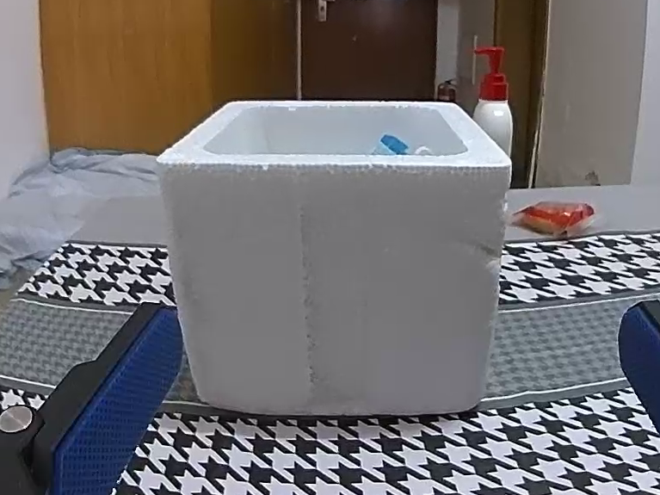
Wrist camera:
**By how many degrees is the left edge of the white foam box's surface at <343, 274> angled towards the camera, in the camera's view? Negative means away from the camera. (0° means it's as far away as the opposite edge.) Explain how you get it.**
Normal (right, down, forward): x=-0.04, y=0.43, z=-0.90
Result: -1

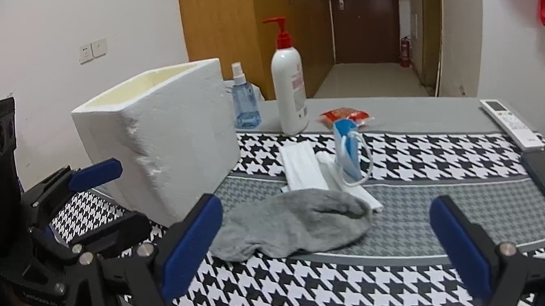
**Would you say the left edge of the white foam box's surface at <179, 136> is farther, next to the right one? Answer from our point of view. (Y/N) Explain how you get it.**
Normal (right, down, forward): x=0.90, y=0.06, z=-0.42
Result: N

